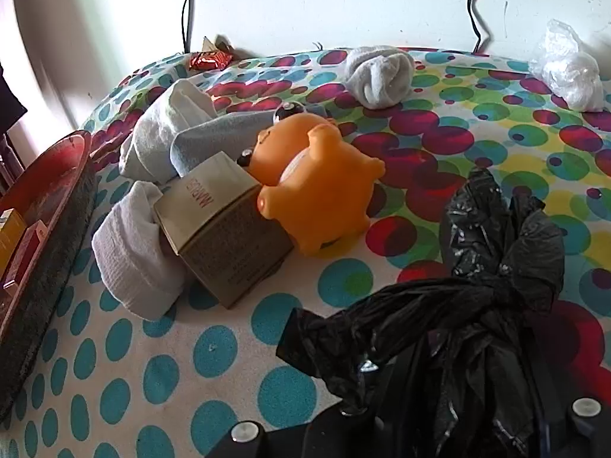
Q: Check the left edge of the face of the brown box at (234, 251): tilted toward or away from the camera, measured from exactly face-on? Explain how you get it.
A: Normal (right, down, forward): (0.59, 0.40, -0.70)
Result: Toward the camera
